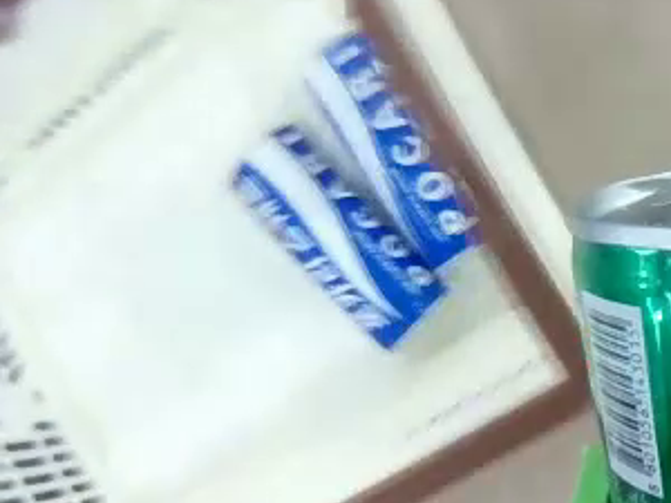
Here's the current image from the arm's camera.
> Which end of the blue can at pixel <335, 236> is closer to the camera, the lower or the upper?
lower
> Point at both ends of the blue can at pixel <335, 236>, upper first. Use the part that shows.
<254, 150> and <419, 319>
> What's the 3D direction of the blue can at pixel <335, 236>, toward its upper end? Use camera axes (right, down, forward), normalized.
(-0.70, -0.69, 0.21)
